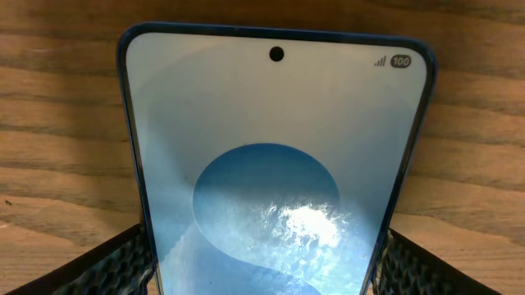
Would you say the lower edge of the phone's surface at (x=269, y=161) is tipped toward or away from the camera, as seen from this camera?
Away
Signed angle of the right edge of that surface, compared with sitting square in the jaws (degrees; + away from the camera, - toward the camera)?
0
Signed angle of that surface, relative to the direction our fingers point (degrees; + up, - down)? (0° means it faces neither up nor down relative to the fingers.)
2
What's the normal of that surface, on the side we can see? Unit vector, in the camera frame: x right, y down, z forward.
x=-0.01, y=0.41, z=-0.91
